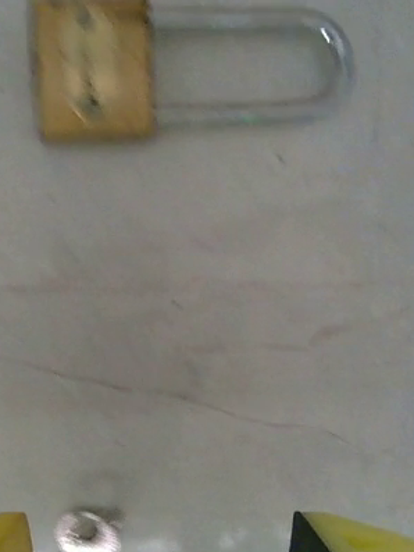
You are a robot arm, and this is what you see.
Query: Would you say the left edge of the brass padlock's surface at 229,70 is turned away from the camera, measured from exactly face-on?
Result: nope
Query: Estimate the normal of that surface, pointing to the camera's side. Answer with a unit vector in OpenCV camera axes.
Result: (0.17, 0.01, -0.99)
